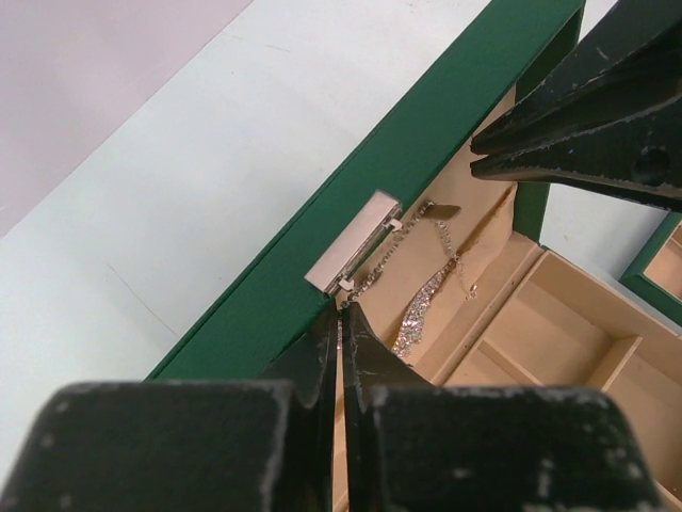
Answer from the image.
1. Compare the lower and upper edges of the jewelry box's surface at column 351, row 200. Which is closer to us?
The lower edge.
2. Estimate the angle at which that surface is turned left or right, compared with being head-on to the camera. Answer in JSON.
{"direction": "left", "degrees": 15}
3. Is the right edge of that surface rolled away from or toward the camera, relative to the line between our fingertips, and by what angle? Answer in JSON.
{"direction": "toward", "degrees": 13}
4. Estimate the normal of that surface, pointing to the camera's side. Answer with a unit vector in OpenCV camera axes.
x=-0.23, y=-0.44, z=-0.87
